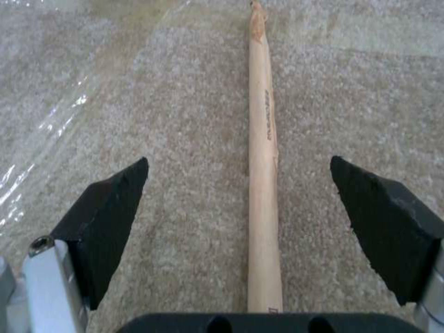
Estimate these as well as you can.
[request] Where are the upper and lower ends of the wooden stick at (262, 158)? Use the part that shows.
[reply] (259, 0) and (265, 313)
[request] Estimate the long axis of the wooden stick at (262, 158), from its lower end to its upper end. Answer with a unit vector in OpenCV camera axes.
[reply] x=0.08, y=-0.82, z=0.56
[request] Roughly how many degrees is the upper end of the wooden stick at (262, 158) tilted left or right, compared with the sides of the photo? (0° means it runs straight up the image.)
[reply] Left by 1°.
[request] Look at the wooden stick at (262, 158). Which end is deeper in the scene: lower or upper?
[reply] The upper end.
